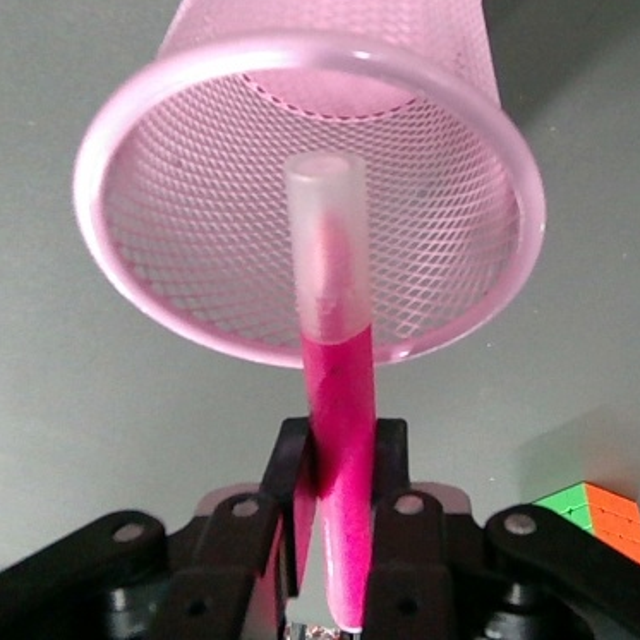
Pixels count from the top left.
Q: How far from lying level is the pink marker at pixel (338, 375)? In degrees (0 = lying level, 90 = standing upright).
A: 21°.
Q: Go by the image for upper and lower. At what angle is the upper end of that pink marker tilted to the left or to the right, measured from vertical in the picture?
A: To the left by 4°.
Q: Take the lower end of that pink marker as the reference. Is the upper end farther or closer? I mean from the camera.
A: Closer.
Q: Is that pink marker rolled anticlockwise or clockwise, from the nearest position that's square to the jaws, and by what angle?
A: 0°.
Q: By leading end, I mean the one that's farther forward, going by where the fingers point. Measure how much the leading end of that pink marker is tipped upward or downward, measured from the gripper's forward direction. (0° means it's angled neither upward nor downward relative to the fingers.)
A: Downward by 70°.
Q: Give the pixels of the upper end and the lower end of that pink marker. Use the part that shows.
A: (324, 153) and (354, 627)
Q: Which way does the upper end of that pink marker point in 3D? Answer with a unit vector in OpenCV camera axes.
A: (-0.07, -0.84, -0.53)
